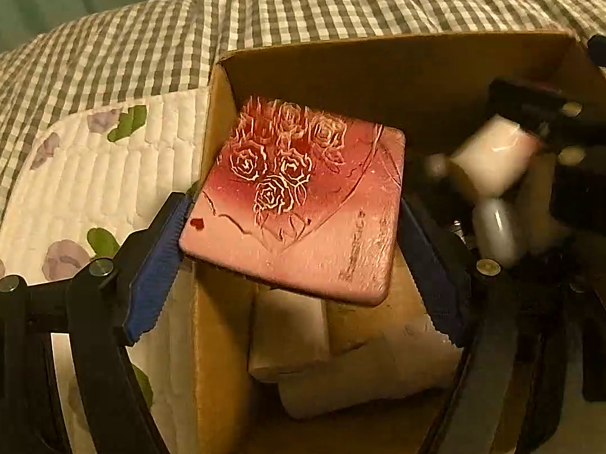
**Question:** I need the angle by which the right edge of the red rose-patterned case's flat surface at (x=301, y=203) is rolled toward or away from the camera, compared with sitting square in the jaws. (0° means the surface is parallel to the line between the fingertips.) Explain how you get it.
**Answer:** Normal (right, down, forward): [0.08, -0.34, -0.94]
Line between the fingertips: [1.00, 0.00, 0.04]
Result: 3° away.

